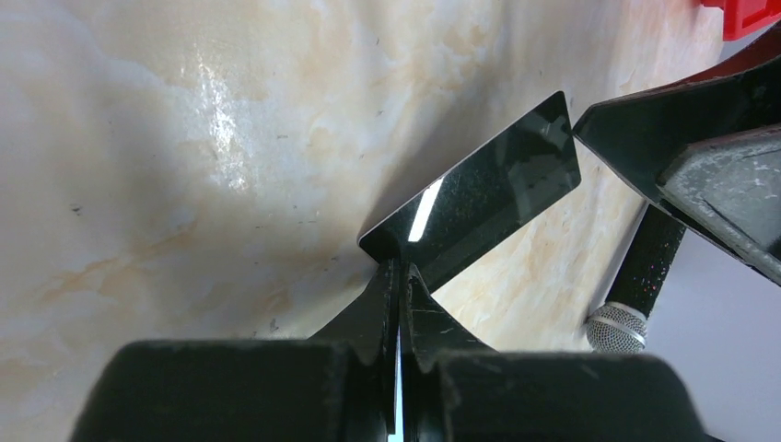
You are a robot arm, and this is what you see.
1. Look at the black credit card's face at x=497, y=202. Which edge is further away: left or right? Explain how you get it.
Normal (right, down, forward): [0.30, 0.36, -0.88]
Result: The right edge.
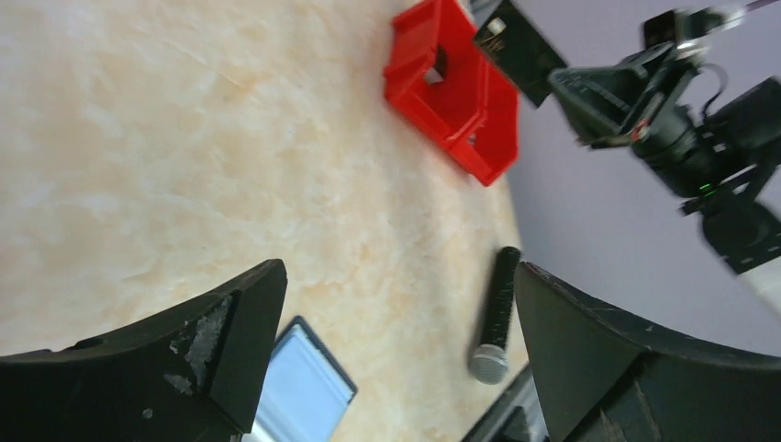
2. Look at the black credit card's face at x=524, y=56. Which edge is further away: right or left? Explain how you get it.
Normal (right, down, forward): [0.19, 0.20, -0.96]
Result: The right edge.
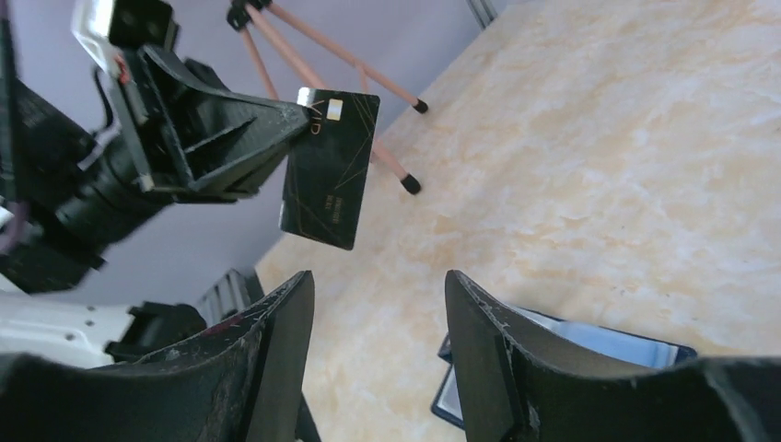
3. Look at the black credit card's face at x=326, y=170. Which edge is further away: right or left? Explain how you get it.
Normal (right, down, forward): [-0.33, 0.05, -0.94]
Result: The left edge.
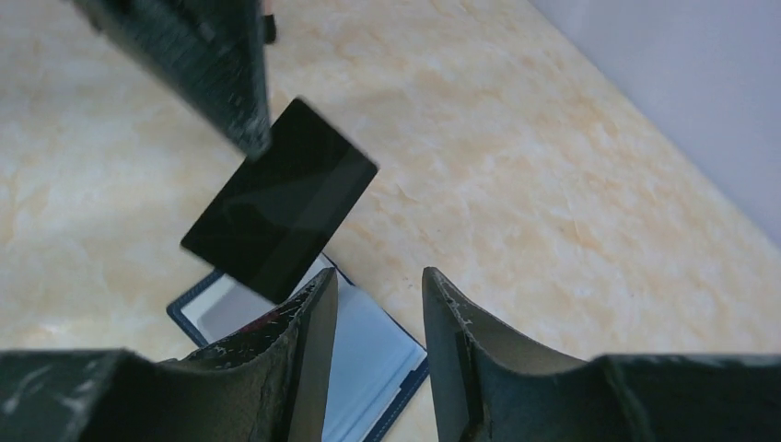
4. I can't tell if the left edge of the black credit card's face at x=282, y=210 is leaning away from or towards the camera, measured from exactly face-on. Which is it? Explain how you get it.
Normal (right, down, forward): [0.44, 0.06, -0.90]
Result: Towards the camera.
